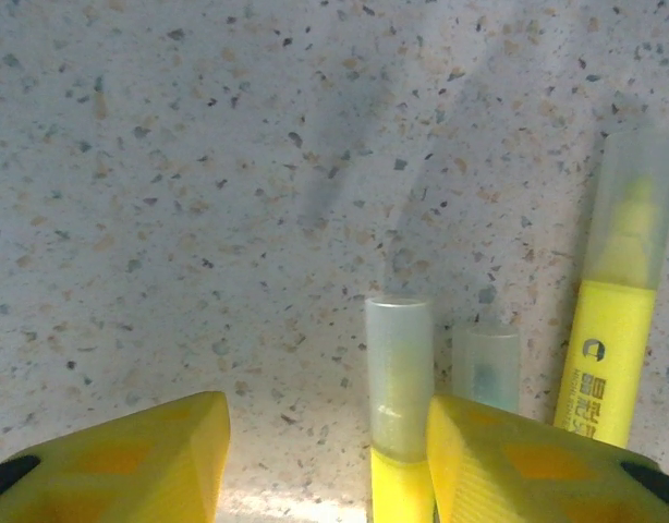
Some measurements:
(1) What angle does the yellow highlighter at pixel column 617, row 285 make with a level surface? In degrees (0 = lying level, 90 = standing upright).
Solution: 3°
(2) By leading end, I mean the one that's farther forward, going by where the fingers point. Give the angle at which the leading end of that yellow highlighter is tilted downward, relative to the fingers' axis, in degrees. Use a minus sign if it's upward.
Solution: -63
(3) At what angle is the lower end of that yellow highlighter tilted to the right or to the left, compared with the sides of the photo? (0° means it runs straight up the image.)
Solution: to the left by 11°
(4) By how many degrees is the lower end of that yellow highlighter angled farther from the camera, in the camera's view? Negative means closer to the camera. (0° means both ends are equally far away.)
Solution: -3
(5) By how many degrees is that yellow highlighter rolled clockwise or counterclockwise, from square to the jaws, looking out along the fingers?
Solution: clockwise by 12°
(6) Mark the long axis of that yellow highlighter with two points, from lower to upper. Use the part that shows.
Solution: column 588, row 437 and column 647, row 129
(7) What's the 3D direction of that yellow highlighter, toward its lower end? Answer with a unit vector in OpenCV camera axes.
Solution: (-0.18, 0.98, 0.00)
